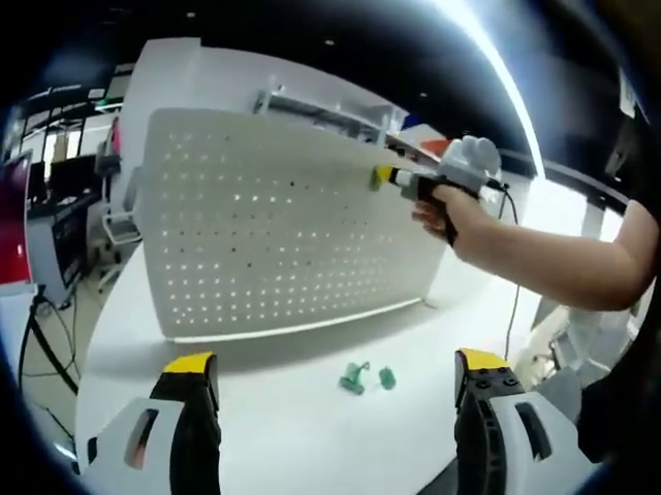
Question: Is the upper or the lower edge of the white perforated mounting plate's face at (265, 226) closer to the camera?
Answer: The upper edge.

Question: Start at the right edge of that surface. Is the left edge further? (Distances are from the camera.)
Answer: No.

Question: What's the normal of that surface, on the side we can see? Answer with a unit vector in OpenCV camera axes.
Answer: [0.49, 0.38, -0.79]

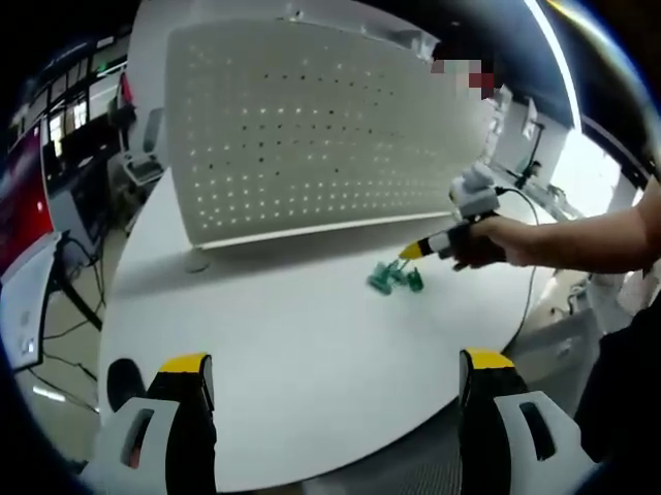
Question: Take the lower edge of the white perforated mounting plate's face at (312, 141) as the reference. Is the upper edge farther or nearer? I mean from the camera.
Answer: Nearer.

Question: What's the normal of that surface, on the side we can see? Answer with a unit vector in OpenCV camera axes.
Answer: [0.39, 0.64, -0.66]

